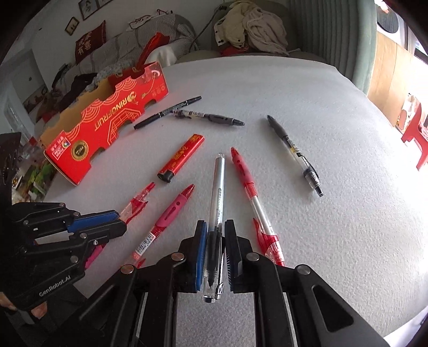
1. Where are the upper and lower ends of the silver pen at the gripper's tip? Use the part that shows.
x=220, y=153 and x=210, y=302
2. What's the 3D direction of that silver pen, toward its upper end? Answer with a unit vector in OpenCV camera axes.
x=0.07, y=-0.78, z=0.62
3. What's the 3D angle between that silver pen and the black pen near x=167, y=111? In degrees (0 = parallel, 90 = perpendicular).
54 degrees
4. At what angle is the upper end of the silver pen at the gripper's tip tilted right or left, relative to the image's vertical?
4 degrees right
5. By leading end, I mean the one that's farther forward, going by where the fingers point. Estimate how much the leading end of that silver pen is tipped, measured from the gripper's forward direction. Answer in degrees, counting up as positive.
40
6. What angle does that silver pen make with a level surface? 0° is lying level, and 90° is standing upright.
1 degree
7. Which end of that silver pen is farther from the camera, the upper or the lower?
upper
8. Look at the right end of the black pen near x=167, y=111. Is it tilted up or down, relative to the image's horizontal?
up
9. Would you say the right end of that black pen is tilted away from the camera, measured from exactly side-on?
yes
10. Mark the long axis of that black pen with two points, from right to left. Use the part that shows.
x=201, y=96 and x=134, y=128
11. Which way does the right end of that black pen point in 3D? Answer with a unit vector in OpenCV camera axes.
x=0.84, y=-0.49, z=0.24
